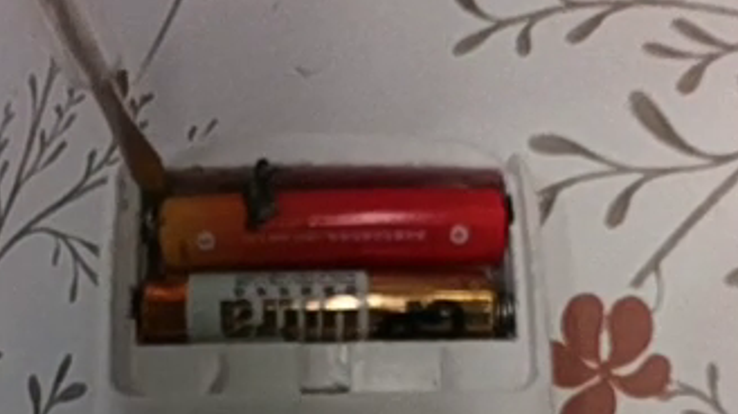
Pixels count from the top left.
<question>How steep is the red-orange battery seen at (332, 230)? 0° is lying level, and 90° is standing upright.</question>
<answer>19°</answer>
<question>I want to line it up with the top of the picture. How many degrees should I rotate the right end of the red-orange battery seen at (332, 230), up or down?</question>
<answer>turn it 2° down</answer>
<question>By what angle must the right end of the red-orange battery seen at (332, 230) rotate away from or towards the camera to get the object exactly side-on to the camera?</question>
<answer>turn it 2° towards the camera</answer>
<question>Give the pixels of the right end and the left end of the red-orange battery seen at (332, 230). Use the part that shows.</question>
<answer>(507, 227) and (156, 239)</answer>
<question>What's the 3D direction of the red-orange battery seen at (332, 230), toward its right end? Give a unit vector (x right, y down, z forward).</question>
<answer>(1.00, -0.03, 0.08)</answer>
